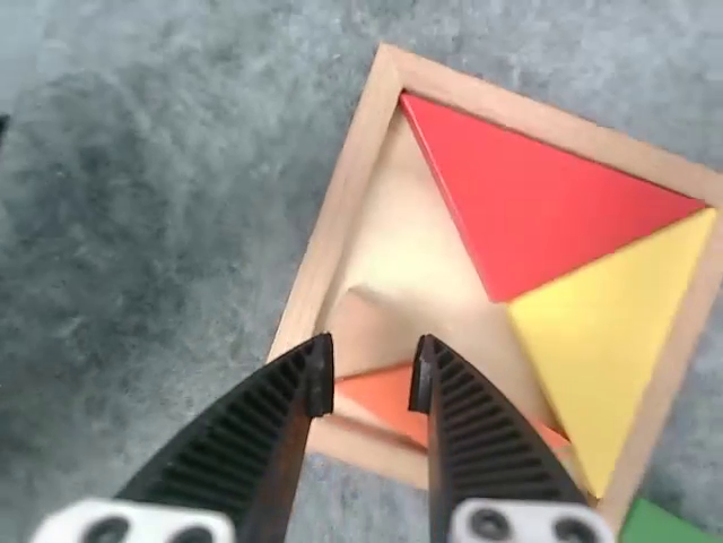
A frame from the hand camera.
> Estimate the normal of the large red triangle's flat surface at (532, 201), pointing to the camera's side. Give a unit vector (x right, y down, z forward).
x=0.02, y=0.06, z=-1.00
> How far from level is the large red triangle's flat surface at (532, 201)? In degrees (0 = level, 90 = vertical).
1 degree
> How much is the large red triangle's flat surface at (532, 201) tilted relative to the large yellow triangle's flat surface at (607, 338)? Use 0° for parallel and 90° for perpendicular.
1 degree
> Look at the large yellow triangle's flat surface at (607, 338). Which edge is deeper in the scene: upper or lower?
the lower edge
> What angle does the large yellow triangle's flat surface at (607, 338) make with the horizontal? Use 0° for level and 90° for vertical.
1 degree
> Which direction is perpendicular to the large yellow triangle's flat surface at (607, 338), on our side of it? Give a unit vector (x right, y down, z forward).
x=0.02, y=0.07, z=-1.00
